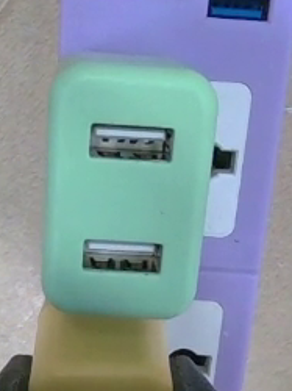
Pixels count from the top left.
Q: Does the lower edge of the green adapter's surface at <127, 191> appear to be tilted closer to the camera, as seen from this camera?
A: no
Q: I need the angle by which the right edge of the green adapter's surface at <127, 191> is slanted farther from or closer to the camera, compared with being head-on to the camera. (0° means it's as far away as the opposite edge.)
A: 0°
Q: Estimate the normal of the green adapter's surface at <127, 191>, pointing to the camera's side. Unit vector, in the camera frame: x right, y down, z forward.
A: (0.02, 0.26, -0.96)
